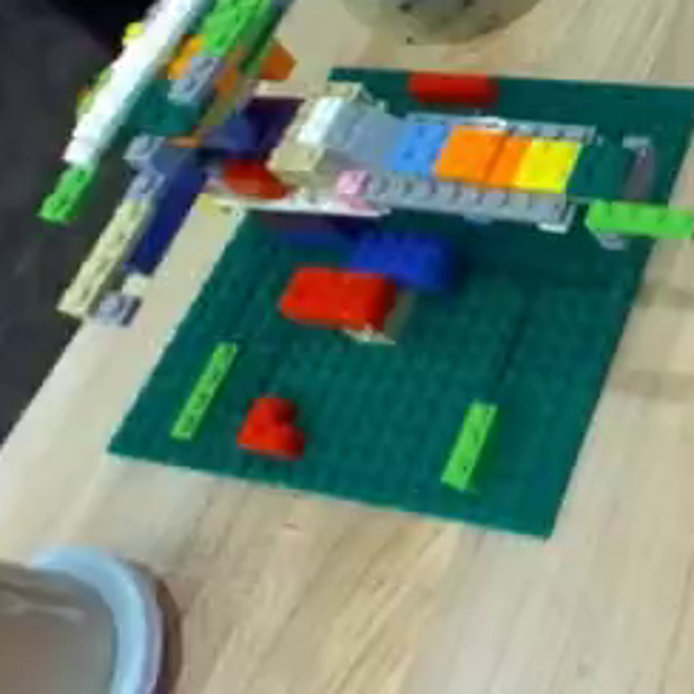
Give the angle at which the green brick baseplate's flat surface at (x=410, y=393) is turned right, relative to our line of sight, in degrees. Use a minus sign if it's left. -33
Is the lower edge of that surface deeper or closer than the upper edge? Closer.
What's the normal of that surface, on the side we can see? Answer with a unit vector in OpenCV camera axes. [-0.53, -0.42, -0.74]
